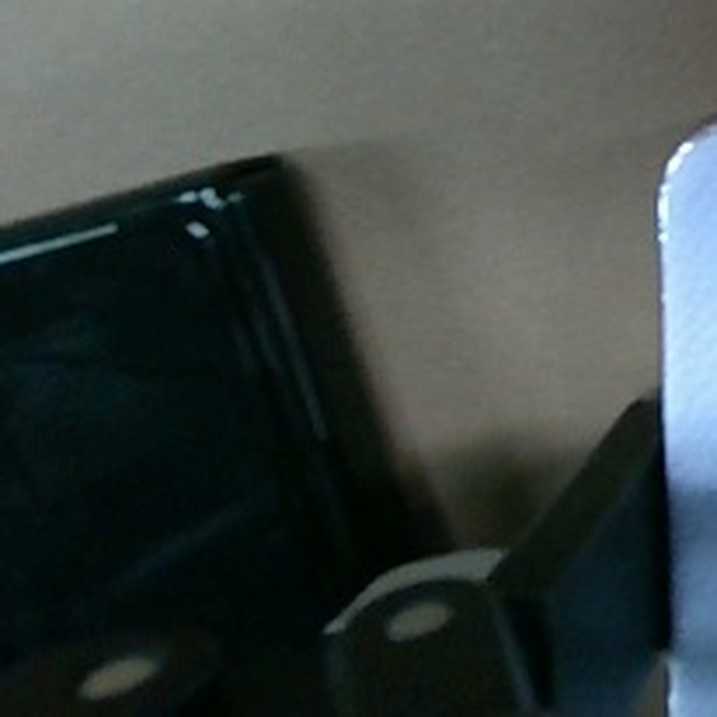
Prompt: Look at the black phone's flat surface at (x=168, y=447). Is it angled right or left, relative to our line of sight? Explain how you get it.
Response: Normal (right, down, forward): [-0.39, 0.34, -0.86]
Result: Left

